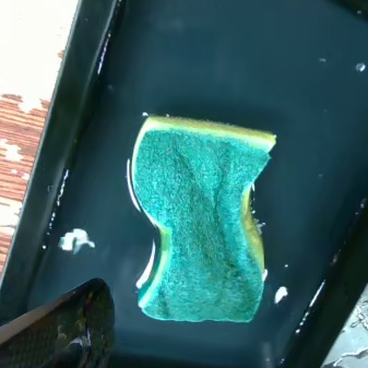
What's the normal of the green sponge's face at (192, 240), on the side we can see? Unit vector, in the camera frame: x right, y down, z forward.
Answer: x=0.01, y=0.35, z=-0.94
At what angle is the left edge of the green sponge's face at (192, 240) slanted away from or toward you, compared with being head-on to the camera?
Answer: 3 degrees toward me
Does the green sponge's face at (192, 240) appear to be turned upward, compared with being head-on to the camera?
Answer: no
